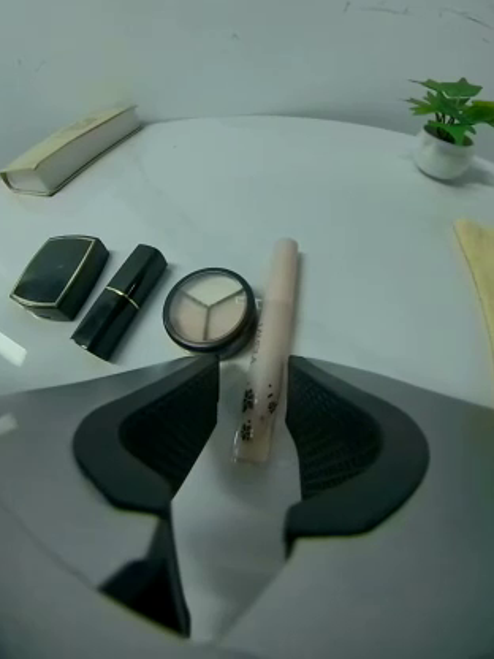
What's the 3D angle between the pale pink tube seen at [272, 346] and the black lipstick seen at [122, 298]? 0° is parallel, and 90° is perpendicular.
8 degrees
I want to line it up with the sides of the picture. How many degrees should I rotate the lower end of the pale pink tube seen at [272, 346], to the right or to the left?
turn it to the right by 10 degrees
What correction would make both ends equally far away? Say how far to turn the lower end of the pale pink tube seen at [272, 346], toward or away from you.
turn it away from me by 20 degrees
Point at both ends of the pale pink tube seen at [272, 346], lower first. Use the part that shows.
[250, 463] and [288, 239]
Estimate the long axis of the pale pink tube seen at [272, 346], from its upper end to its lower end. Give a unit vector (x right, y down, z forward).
x=-0.21, y=0.92, z=-0.33
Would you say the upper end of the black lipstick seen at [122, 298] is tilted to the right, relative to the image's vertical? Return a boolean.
true
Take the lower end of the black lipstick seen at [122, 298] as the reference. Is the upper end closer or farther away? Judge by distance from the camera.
farther away
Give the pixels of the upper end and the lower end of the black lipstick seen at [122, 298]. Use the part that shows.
[156, 249] and [89, 352]
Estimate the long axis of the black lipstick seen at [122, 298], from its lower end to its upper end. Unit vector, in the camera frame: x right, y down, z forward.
x=0.34, y=-0.89, z=0.29
